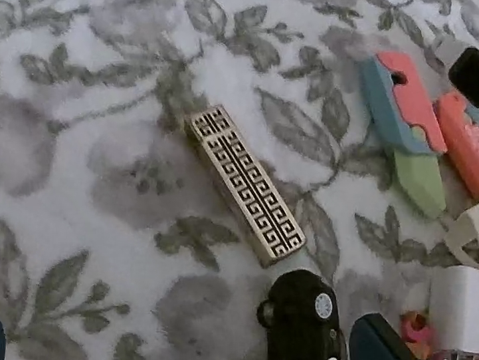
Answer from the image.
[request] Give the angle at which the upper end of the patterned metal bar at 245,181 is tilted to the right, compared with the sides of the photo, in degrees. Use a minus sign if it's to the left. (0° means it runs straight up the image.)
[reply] -32
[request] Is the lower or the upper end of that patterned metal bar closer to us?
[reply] lower
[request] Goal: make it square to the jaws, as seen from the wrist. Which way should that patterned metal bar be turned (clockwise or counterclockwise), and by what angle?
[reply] turn it CW by 33°
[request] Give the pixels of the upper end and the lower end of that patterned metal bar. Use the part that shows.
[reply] 199,109 and 290,255
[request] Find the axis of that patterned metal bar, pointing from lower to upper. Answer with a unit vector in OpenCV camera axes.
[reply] [-0.51, -0.81, 0.28]
